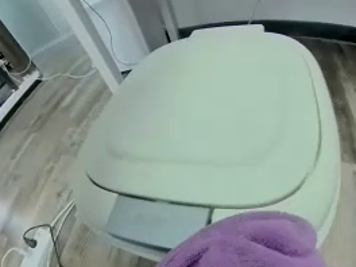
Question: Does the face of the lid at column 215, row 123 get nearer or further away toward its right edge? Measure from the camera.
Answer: nearer

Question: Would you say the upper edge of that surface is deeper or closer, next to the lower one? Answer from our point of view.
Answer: deeper

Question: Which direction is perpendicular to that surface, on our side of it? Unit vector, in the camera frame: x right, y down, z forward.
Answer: x=-0.27, y=-0.70, z=-0.66

